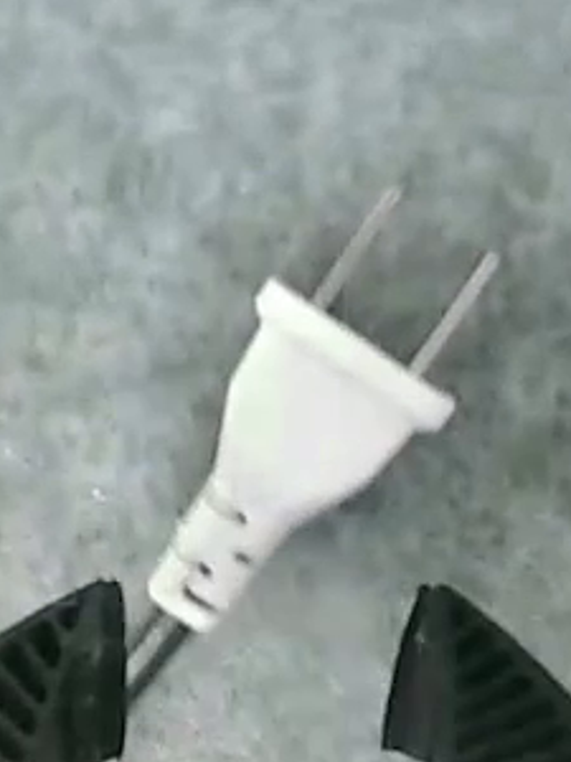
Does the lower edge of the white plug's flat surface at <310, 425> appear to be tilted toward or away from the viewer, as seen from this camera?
Away from the viewer.

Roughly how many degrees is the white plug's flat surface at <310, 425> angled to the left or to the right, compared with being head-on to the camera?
To the left by 17°.

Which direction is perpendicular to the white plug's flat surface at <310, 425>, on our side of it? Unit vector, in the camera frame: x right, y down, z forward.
(-0.28, 0.38, -0.88)

